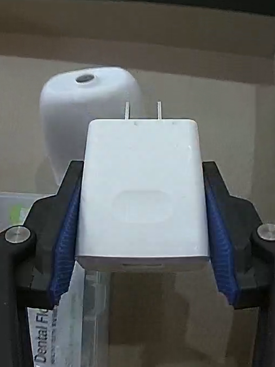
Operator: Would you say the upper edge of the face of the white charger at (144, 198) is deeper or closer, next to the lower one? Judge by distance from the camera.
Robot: Deeper
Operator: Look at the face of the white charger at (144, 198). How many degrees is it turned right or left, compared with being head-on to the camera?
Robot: 1° right
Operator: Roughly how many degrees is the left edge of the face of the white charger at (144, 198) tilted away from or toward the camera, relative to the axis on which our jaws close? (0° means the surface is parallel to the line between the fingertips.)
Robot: 0°
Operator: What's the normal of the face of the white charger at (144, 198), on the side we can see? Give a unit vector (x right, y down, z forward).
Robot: x=0.00, y=-0.41, z=-0.91
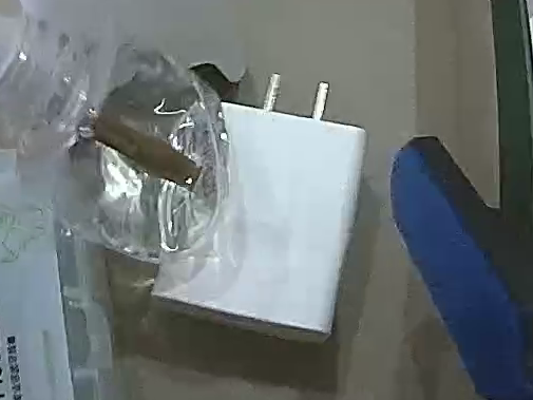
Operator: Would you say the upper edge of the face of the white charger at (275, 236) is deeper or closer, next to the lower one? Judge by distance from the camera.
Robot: Deeper
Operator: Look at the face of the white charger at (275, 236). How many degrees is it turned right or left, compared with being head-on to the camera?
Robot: 2° right
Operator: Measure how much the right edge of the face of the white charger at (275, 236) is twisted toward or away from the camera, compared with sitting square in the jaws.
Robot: 6° toward
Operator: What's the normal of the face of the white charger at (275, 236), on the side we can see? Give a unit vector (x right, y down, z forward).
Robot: x=0.02, y=-0.29, z=-0.96
